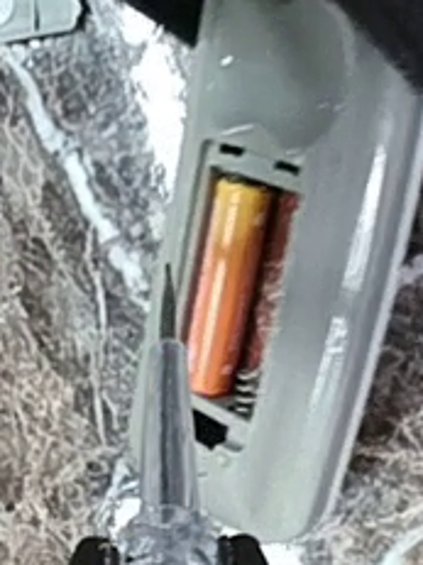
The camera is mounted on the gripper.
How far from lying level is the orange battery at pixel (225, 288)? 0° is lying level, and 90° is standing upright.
9°.
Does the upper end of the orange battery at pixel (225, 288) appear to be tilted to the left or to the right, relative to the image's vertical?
Right.
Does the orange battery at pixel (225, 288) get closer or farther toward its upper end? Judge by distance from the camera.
Closer.
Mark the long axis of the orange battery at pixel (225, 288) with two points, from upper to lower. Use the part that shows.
(243, 180) and (206, 396)
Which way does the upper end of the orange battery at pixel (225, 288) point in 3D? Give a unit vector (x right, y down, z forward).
x=0.15, y=-0.95, z=-0.28
